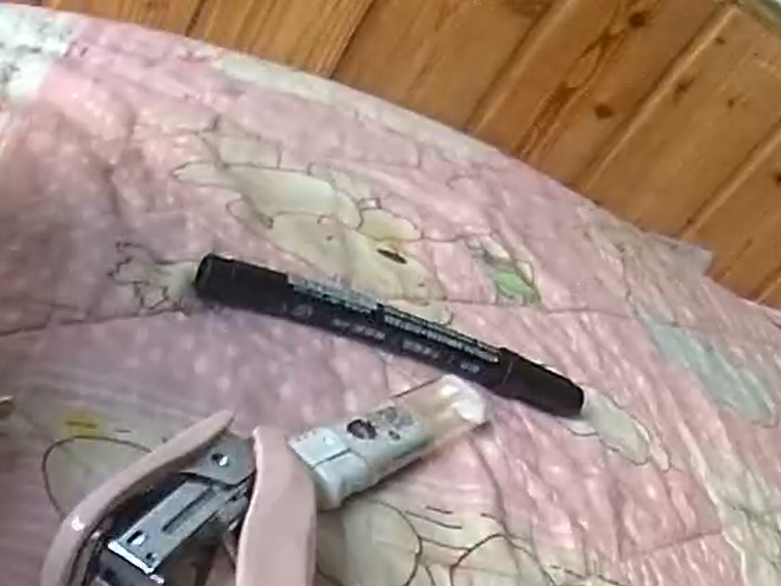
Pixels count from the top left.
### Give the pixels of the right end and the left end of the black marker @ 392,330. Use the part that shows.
583,409 and 193,274

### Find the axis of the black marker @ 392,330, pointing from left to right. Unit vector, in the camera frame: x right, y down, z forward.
x=0.87, y=0.32, z=0.38

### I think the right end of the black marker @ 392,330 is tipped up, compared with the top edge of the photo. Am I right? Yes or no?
no

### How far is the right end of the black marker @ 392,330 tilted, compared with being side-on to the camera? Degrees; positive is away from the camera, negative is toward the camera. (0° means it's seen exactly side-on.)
25

